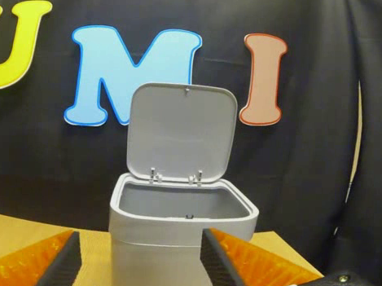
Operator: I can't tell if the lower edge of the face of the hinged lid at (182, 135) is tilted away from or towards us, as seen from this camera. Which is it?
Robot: Away from us
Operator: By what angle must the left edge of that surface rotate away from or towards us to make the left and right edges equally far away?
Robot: Turn it 8 deg away from us
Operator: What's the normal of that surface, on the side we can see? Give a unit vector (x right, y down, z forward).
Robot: [0.17, 0.29, -0.94]
